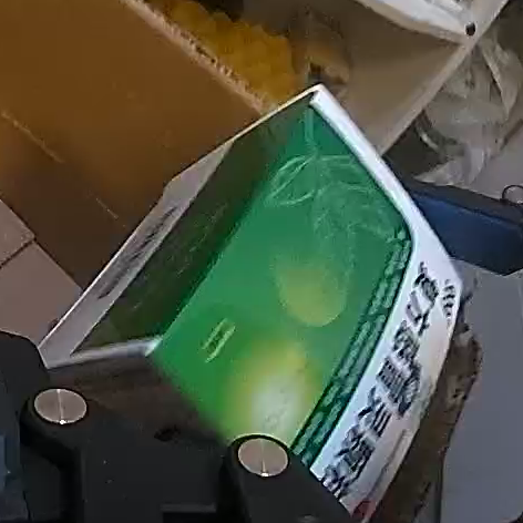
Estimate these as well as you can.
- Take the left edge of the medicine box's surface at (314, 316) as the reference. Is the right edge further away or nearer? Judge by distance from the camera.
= further away
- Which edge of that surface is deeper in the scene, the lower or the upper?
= the upper edge
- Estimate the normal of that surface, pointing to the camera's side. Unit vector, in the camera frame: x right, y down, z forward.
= (0.63, -0.25, -0.73)
